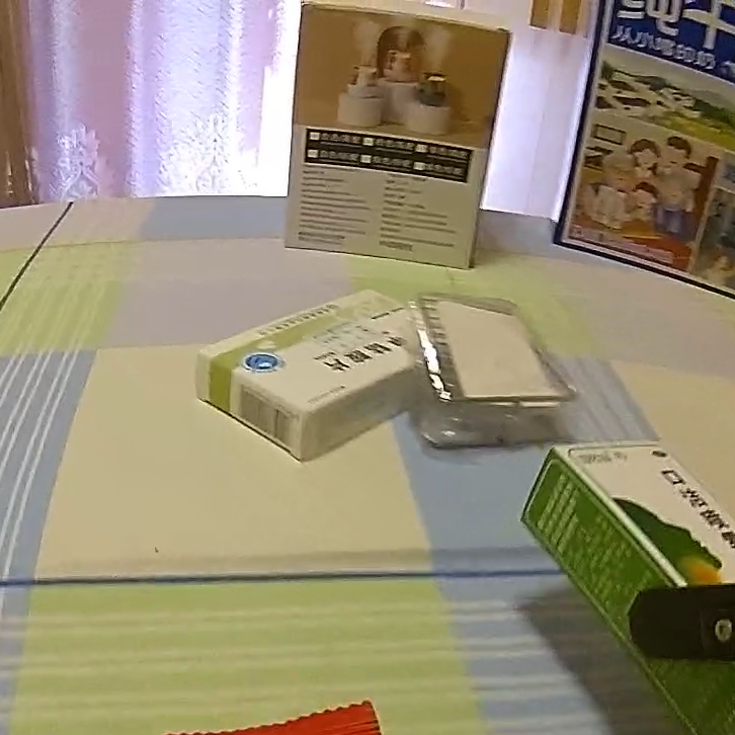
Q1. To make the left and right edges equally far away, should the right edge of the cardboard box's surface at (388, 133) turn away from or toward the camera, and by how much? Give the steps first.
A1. Normal (right, down, forward): [0.00, 0.46, -0.89]
Result: turn it toward the camera by 2 degrees

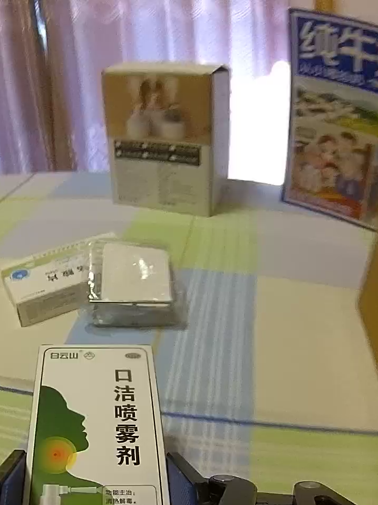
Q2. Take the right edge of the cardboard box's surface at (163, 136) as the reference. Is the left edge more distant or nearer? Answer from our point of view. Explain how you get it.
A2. Normal (right, down, forward): [-0.28, 0.44, -0.85]
Result: more distant

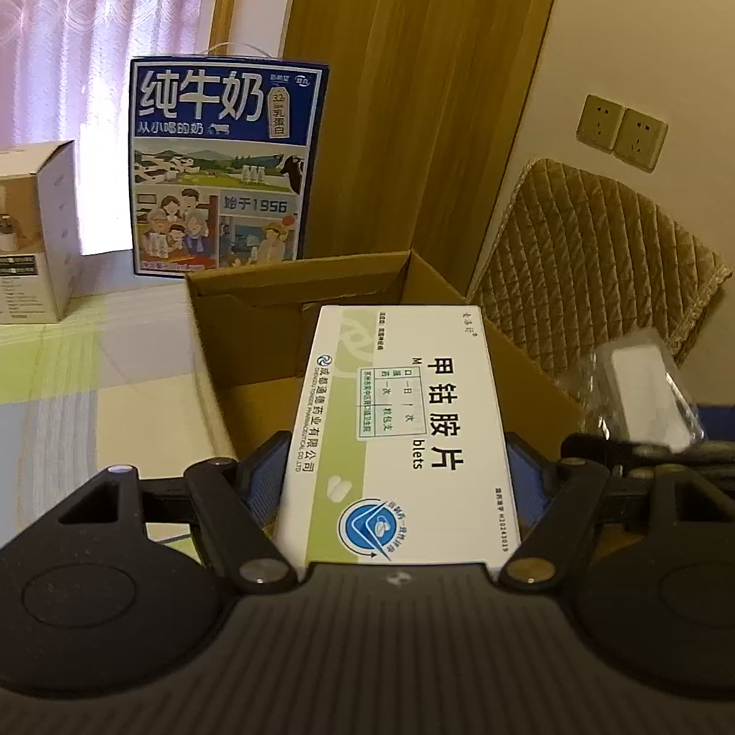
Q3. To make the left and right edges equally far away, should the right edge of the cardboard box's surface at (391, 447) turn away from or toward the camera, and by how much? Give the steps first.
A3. Normal (right, down, forward): [-0.06, -0.69, -0.72]
Result: turn it away from the camera by 1 degree

